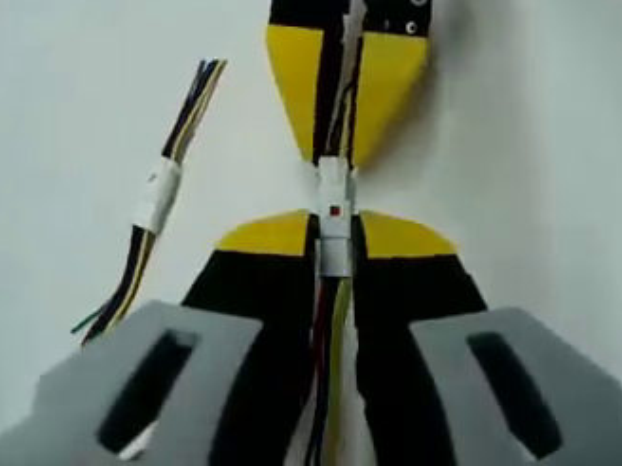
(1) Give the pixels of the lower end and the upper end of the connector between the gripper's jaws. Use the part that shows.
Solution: (336,276) and (334,157)
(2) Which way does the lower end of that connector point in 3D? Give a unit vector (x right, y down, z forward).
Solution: (-0.01, 0.96, -0.27)
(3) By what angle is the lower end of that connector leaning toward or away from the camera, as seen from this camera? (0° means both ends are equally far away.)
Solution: 18° toward the camera
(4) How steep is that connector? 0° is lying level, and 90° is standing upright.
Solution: 1°
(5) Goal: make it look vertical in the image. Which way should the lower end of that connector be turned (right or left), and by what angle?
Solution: turn it 1° left
